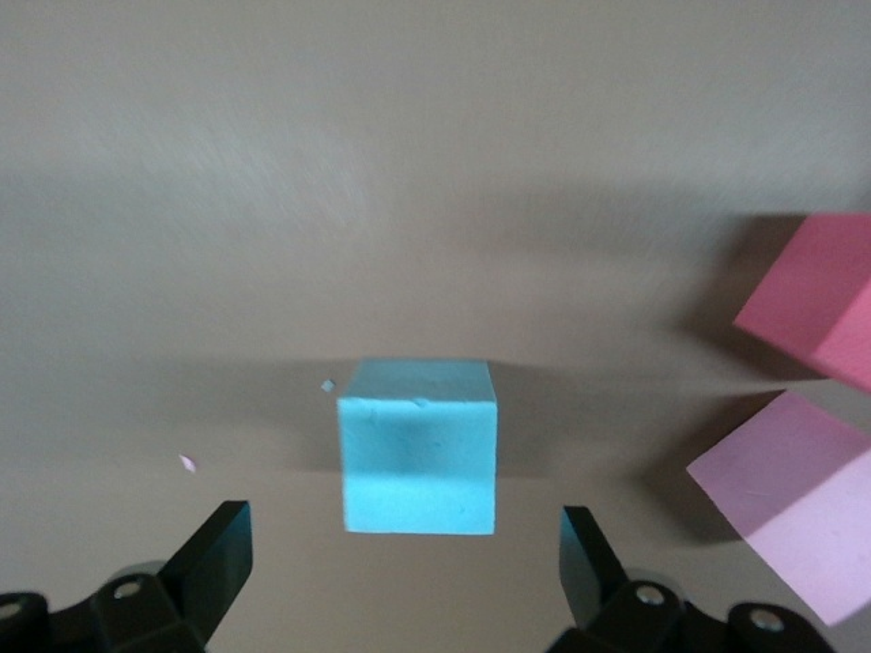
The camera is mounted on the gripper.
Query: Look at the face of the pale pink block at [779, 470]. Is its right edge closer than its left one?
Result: Yes
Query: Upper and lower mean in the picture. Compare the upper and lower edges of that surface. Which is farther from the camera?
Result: The upper edge
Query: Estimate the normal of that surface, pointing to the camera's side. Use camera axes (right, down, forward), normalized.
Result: (-0.70, -0.70, -0.16)
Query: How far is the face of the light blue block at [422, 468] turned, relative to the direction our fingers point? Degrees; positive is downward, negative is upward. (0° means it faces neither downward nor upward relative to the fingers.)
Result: 7
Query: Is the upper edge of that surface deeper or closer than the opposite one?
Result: Closer
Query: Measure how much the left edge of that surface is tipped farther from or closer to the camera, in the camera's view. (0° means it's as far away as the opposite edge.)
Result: Farther from the camera by 3°
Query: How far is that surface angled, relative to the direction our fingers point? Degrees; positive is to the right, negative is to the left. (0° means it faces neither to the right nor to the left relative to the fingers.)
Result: -1
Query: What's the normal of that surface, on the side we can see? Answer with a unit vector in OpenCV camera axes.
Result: (-0.03, 0.20, -0.98)
